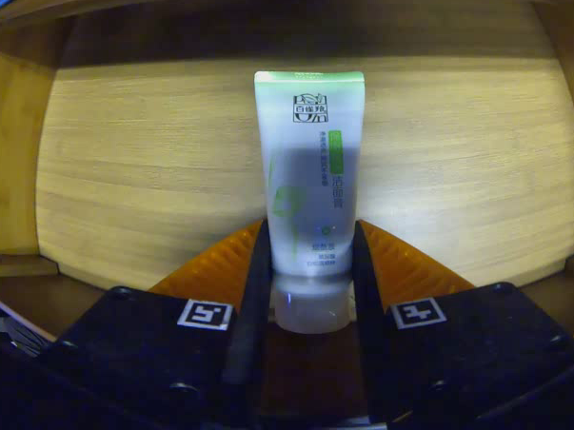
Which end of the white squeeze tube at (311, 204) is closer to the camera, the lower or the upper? The upper end.
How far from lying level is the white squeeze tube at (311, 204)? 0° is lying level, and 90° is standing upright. 18°.
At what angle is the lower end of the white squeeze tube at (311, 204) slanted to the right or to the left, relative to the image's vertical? 2° to the right.
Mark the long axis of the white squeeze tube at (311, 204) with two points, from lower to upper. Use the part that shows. (316, 334) and (308, 70)
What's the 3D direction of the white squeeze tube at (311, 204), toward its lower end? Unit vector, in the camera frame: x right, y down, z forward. [0.04, 0.92, 0.40]
